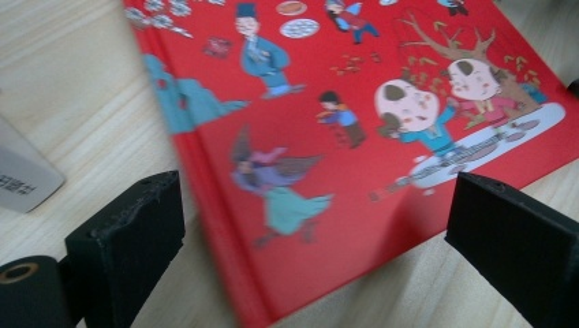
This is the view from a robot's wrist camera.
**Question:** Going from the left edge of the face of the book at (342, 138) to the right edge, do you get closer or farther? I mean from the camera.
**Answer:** farther

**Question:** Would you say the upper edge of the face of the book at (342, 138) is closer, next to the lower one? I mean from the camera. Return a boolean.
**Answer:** false

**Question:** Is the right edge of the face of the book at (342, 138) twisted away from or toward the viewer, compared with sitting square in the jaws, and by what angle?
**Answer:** 6 degrees away

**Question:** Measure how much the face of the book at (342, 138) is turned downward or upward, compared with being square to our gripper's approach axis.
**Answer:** 38 degrees up

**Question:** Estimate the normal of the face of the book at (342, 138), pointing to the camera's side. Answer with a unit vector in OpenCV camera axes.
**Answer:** x=0.11, y=-0.35, z=-0.93

